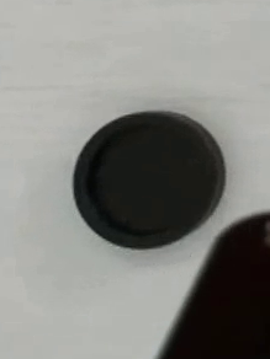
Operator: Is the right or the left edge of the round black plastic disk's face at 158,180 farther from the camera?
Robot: Left
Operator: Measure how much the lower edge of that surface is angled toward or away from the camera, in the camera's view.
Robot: Away by 6 deg
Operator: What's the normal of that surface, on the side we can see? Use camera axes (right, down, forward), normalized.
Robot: x=-0.36, y=0.10, z=-0.93
